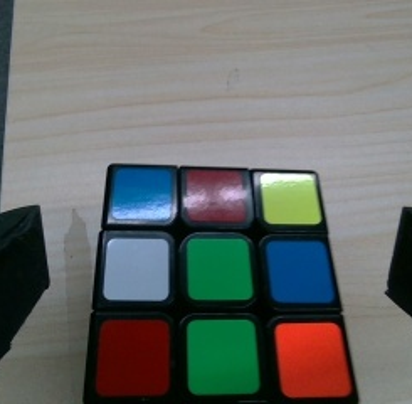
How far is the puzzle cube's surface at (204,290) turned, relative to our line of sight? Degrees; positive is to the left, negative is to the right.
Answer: -6
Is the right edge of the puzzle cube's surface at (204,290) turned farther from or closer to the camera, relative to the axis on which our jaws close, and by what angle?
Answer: 3° farther from the camera.
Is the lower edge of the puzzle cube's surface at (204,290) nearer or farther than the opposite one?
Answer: Nearer.
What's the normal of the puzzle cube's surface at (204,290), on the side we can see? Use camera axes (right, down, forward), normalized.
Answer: (0.10, -0.44, -0.89)
